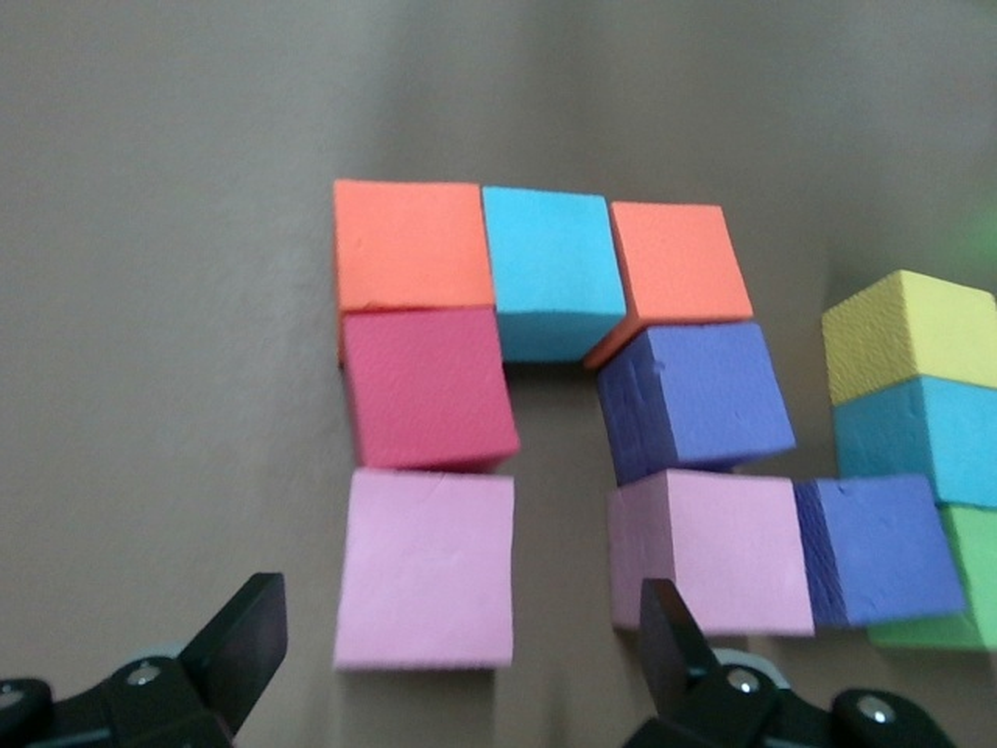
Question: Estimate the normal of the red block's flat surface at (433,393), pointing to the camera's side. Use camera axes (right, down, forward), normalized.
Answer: [0.23, -0.31, -0.92]

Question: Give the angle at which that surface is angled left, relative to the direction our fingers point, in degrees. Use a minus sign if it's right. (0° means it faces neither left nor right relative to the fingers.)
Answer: -15

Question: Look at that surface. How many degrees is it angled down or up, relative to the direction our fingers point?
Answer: up by 23 degrees

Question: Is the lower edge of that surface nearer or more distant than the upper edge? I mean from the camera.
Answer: nearer

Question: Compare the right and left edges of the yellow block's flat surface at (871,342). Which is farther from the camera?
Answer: the left edge

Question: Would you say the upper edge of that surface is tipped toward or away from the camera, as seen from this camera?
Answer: away from the camera

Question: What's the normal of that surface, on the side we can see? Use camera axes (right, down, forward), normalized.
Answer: [-0.97, -0.14, -0.19]

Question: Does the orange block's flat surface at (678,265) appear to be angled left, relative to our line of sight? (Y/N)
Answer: N

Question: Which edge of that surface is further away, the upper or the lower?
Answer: the upper edge

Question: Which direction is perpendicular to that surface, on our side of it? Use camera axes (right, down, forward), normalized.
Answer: [0.23, -0.34, -0.91]

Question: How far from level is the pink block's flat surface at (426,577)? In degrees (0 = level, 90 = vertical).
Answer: 0 degrees

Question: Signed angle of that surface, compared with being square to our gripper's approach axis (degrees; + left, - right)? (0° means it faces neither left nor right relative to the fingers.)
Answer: -16

